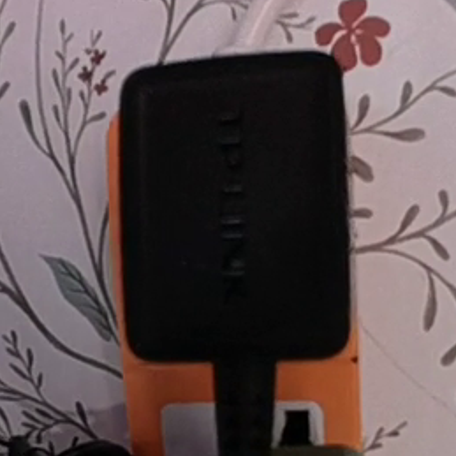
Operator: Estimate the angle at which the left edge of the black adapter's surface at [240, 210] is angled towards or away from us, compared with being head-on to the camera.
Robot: 7° away from us.
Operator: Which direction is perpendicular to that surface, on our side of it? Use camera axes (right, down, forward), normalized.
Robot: [-0.15, 0.03, -0.99]
